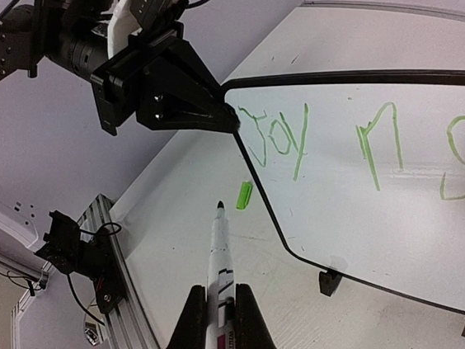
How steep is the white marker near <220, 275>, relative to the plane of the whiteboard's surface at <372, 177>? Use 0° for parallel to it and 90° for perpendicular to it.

44 deg

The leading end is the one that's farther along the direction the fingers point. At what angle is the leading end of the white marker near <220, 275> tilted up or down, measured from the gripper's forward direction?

2 deg down

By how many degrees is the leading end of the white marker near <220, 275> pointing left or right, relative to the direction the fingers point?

0 deg

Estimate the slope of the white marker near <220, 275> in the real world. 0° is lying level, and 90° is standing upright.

18 deg

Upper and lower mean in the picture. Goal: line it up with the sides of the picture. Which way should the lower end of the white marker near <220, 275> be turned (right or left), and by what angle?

0 deg

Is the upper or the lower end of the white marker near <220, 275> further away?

upper

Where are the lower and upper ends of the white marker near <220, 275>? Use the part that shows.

<221, 348> and <220, 201>

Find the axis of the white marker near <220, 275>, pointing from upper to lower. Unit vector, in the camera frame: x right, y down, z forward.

x=0.04, y=0.49, z=-0.87

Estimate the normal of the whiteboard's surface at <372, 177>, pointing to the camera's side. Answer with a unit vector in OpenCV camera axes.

x=-0.61, y=0.64, z=-0.47

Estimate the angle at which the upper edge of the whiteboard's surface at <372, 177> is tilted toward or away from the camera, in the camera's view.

44 deg toward

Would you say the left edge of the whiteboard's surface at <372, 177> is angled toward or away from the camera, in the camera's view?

away

